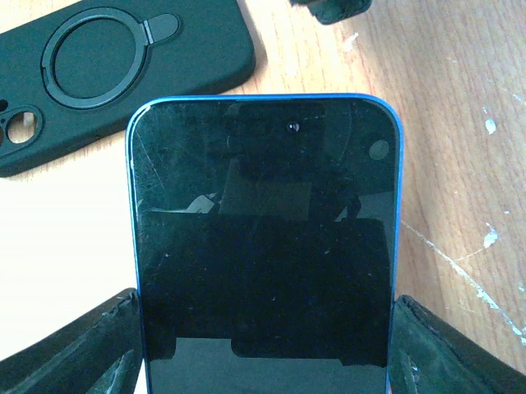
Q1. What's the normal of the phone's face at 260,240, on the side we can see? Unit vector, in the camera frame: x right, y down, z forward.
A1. (-0.02, 0.13, -0.99)

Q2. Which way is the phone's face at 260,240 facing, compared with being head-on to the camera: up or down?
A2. down

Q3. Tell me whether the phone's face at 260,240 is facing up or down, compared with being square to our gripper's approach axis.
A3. up

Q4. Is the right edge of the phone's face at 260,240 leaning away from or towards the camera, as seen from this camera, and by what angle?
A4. 1° towards

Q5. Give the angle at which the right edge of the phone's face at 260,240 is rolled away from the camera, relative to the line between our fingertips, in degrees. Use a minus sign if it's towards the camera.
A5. 0

